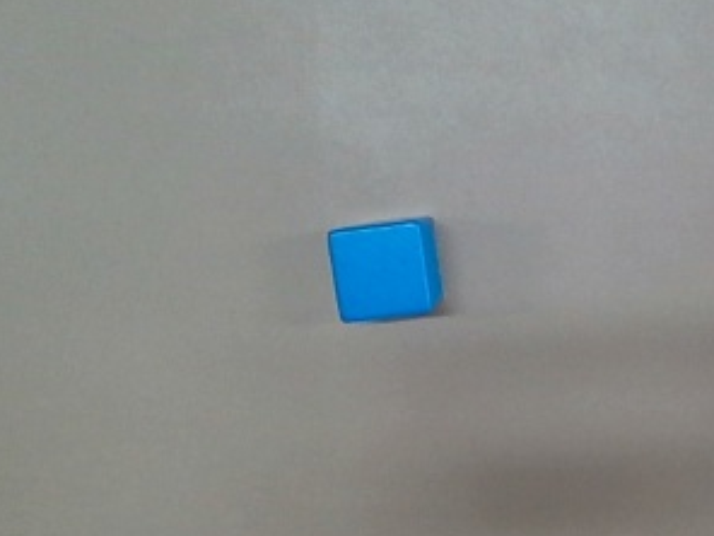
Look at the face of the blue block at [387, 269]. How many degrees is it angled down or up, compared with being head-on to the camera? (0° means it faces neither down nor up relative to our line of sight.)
6 degrees down

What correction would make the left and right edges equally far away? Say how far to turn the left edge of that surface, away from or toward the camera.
turn it 12 degrees toward the camera

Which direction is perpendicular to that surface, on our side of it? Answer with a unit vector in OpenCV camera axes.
x=-0.23, y=0.09, z=-0.97

